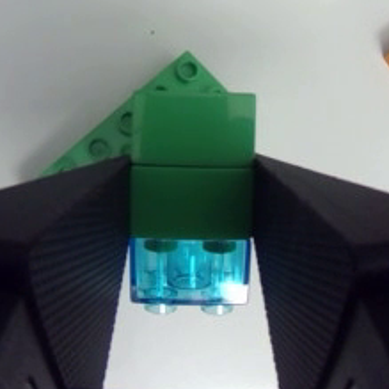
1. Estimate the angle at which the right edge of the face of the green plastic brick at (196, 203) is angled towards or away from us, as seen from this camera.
1 degree away from us
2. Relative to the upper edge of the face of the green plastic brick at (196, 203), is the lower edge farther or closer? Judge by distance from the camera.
farther
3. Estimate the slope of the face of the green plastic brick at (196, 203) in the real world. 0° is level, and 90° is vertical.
13 degrees
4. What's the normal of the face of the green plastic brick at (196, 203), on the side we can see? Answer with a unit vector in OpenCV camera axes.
(0.01, 0.14, -0.99)
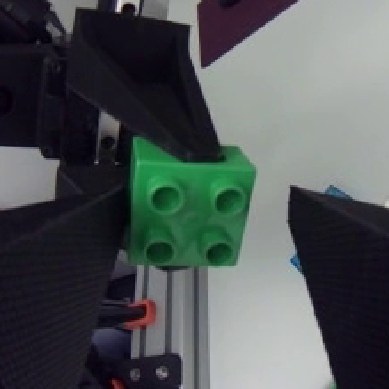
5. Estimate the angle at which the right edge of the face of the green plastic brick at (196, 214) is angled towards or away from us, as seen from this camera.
3 degrees away from us
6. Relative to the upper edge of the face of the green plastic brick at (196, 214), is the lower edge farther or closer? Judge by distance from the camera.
farther
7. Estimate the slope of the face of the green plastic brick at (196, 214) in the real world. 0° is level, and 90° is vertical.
68 degrees
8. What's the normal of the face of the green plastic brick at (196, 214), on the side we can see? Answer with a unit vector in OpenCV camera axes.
(0.05, 0.39, -0.92)
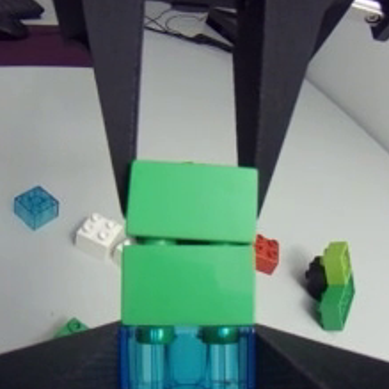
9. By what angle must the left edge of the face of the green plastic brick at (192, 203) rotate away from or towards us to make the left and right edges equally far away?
turn it 5 degrees away from us
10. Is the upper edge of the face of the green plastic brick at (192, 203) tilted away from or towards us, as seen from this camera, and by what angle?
10 degrees away from us
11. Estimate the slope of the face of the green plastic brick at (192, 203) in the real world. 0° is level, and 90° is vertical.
42 degrees
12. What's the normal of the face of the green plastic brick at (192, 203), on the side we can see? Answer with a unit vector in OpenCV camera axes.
(0.09, -0.19, -0.98)
